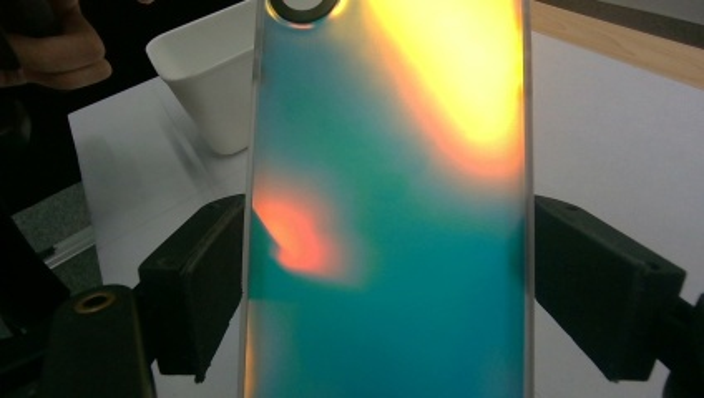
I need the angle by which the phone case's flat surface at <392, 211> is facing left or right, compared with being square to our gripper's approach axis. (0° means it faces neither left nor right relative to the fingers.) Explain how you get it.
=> Normal (right, down, forward): x=-0.05, y=-0.08, z=-1.00
Fingers: x=-0.01, y=-0.31, z=0.95
Result: Left by 3 deg.
